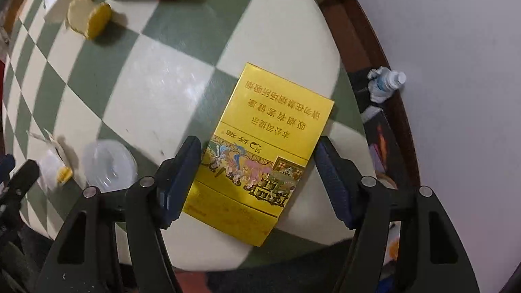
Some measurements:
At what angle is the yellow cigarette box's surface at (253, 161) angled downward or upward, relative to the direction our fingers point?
up by 25°

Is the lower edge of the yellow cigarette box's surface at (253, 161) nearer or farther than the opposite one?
farther

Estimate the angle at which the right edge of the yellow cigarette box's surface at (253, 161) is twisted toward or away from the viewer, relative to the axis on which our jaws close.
toward by 5°

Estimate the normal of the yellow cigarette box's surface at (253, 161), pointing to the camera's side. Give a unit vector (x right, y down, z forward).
x=-0.07, y=0.11, z=-0.99

